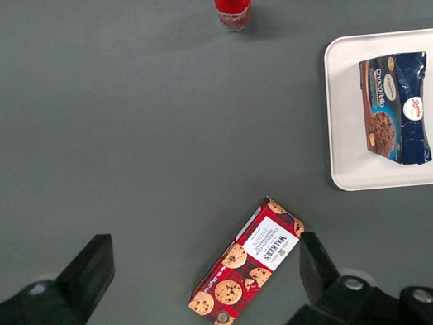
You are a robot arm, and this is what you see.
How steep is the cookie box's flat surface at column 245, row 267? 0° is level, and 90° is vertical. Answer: 2°
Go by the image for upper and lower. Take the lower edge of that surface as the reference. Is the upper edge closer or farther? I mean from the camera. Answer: Closer
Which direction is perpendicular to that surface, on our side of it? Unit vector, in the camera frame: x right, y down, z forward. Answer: [-0.06, 0.26, -0.96]
